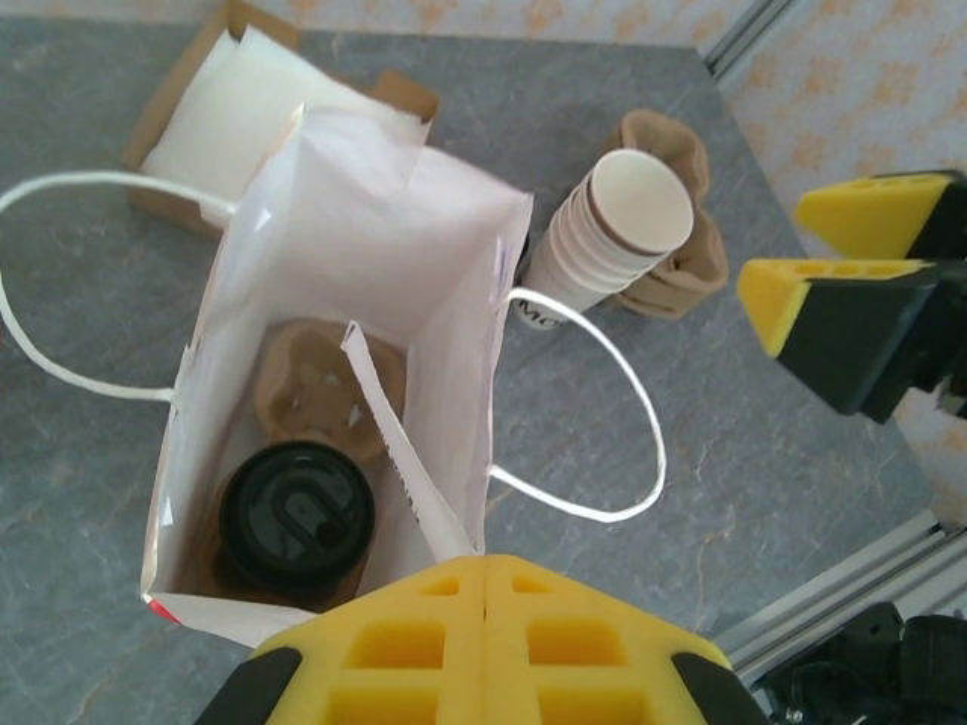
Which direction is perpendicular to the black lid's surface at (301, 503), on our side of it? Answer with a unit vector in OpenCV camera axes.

[0.37, -0.44, -0.82]

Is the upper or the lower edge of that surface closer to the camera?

lower

